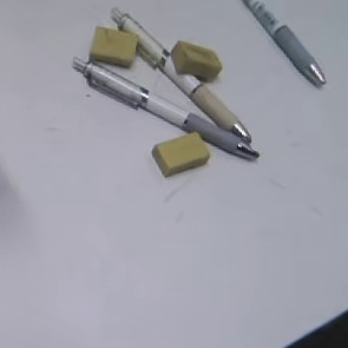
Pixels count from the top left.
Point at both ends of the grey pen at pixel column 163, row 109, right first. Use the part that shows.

column 258, row 156 and column 71, row 63

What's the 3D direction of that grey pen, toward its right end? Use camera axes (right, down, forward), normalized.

[0.88, 0.48, -0.04]

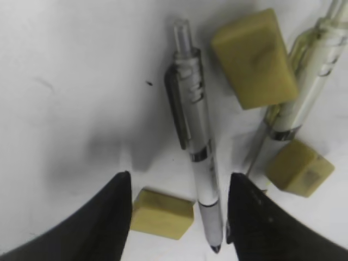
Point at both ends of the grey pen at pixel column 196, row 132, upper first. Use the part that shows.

column 177, row 20 and column 217, row 252

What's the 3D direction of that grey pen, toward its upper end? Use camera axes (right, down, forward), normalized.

[-0.18, -0.79, -0.58]

